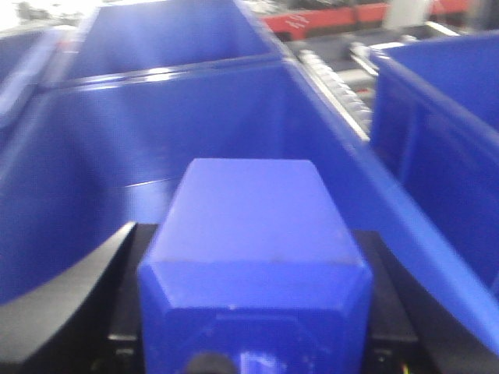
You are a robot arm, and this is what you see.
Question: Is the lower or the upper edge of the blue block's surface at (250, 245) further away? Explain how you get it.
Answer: Normal (right, down, forward): [0.02, -0.89, -0.45]
Result: the upper edge

